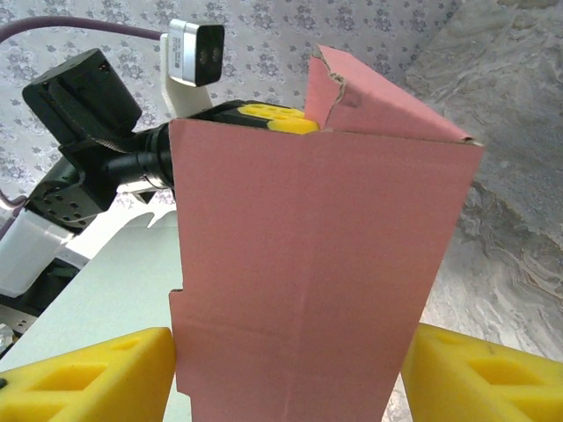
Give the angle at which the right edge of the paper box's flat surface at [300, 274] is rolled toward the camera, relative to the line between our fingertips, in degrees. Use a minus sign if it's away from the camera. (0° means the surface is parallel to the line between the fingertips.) 10
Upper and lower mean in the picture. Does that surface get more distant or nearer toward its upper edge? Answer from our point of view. Nearer.
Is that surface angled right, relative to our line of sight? No.
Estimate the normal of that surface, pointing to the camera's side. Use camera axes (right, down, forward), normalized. [-0.17, 0.37, -0.91]
